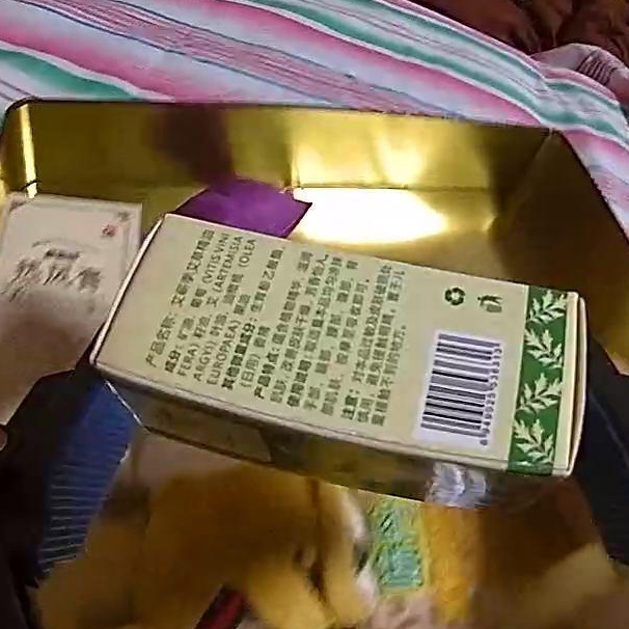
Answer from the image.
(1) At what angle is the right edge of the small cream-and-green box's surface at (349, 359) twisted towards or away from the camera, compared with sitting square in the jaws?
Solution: 1° towards the camera
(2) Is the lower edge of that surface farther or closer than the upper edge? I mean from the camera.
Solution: Closer
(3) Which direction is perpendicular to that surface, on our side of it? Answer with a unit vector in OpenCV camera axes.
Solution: x=-0.05, y=-0.49, z=-0.87
